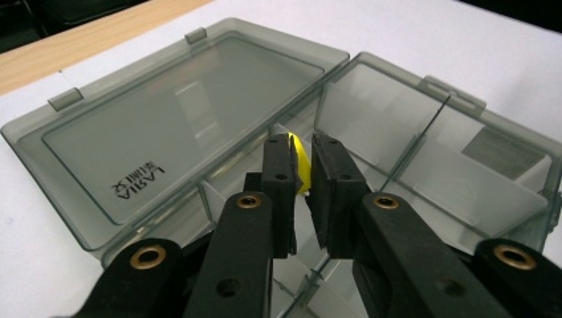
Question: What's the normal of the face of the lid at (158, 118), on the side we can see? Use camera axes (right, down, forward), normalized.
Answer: x=0.06, y=-0.60, z=-0.80

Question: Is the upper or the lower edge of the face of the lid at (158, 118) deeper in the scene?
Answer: Upper

